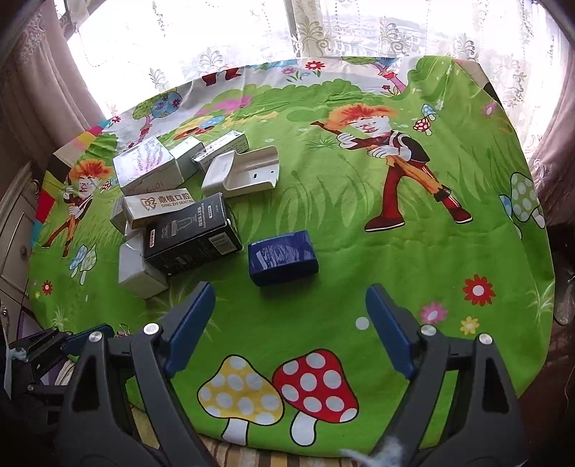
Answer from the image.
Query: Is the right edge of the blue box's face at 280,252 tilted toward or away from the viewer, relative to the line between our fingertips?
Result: Toward.
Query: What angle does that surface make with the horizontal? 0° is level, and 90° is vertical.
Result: 1 deg.
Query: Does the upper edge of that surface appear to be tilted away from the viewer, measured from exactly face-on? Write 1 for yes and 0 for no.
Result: 1
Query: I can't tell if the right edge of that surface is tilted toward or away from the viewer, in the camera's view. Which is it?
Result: Toward.
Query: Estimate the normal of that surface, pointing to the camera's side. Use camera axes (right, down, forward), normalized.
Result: x=-0.17, y=-0.57, z=-0.80
